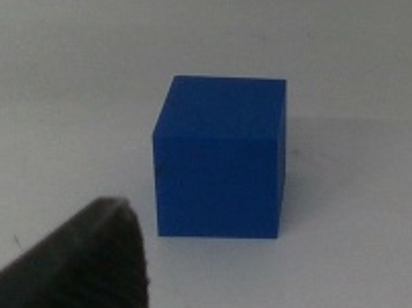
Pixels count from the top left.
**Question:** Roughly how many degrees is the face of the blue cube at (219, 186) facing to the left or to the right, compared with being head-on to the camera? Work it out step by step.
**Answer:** Normal (right, down, forward): (-0.13, 0.58, -0.81)
Result: Left by 8°.

